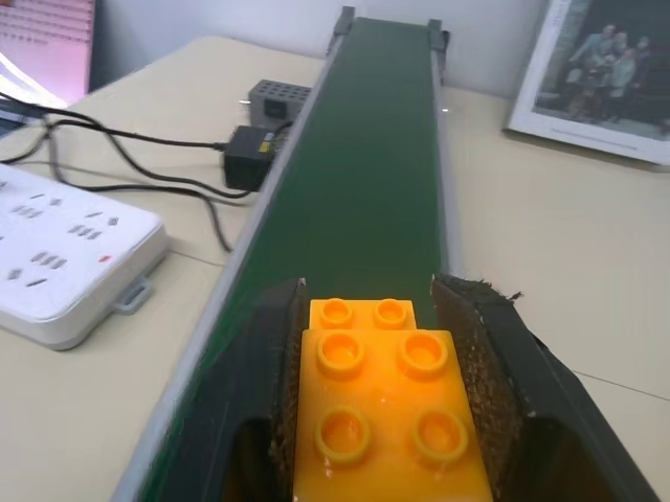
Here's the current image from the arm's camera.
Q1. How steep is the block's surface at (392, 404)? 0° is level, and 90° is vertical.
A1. 8 degrees

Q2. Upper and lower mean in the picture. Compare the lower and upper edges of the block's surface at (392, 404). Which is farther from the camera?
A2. upper

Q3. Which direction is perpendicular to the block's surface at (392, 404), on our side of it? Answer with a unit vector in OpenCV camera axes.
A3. (-0.02, -0.72, -0.69)

